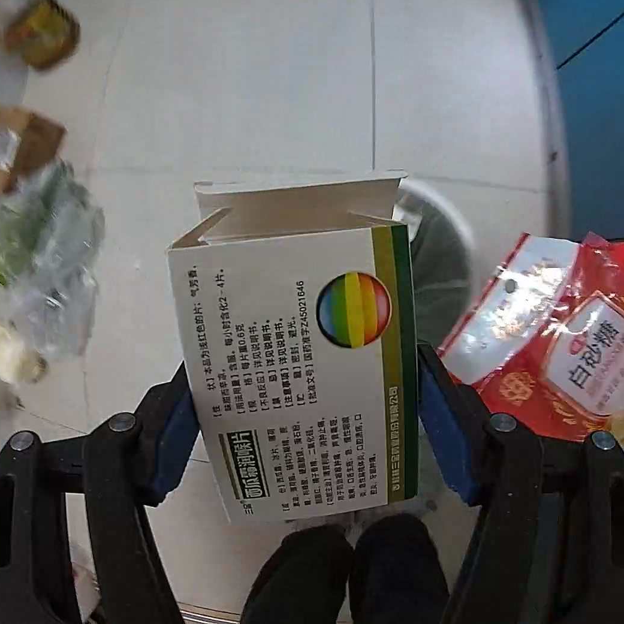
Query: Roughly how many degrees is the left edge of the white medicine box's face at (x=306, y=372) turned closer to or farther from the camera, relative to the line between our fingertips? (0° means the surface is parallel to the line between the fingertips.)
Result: 7° closer
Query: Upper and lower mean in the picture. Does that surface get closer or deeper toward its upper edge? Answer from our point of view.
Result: Closer
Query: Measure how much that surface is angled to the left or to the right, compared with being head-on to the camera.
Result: 7° right
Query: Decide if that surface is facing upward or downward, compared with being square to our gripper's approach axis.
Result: Up
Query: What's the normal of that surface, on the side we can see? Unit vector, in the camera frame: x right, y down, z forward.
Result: x=0.13, y=0.19, z=-0.97
